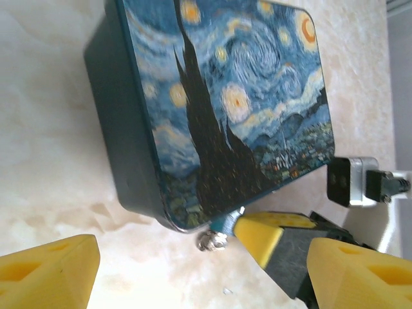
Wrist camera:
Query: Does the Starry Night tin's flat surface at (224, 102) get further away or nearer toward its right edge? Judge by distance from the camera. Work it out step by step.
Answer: Normal (right, down, forward): (0.60, -0.06, -0.79)
Result: Further away
